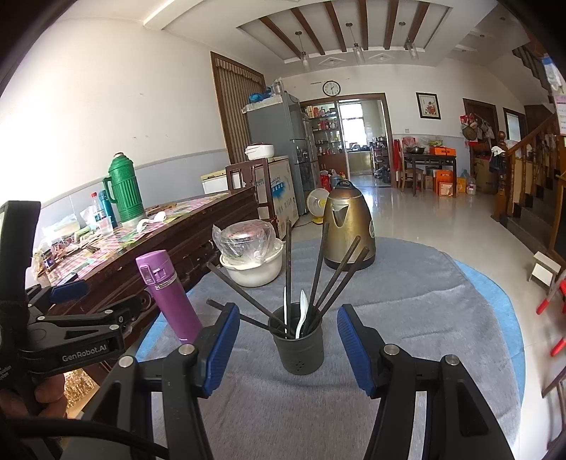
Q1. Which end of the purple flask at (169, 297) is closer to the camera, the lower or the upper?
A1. upper

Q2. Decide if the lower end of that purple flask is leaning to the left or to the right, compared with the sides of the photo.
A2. right

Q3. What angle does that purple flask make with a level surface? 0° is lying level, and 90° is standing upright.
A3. 88°

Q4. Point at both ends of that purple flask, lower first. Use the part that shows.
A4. (194, 341) and (149, 251)

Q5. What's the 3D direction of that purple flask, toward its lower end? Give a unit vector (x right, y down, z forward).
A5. x=0.15, y=0.92, z=0.36

